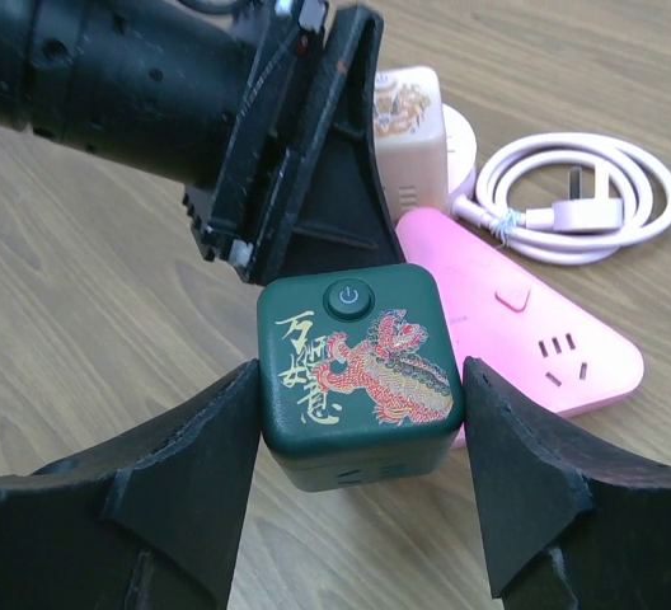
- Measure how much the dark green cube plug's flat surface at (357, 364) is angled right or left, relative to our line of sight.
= 1 deg left
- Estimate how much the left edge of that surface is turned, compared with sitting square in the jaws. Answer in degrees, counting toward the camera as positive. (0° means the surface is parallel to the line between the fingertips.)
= 2
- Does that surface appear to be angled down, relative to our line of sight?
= no
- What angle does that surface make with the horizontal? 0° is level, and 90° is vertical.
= 11 deg
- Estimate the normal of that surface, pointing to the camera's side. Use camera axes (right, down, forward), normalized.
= [-0.05, -0.46, -0.89]
